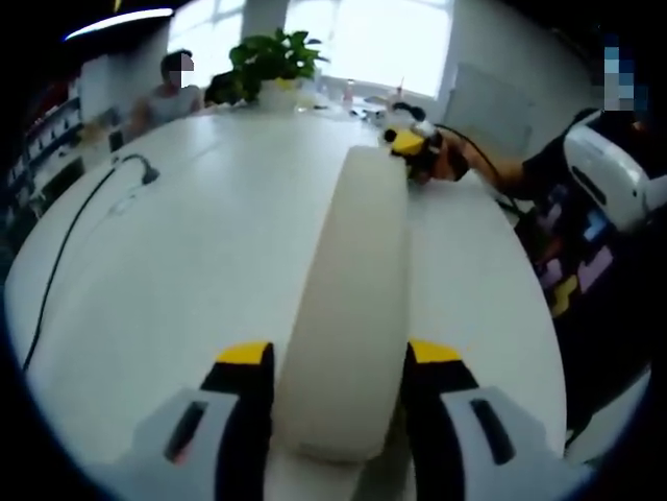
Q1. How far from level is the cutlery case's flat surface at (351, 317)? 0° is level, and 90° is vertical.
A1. 10 degrees.

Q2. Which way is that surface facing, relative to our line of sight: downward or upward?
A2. Up.

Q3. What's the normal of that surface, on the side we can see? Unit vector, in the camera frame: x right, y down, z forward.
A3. x=-0.01, y=-0.61, z=-0.80

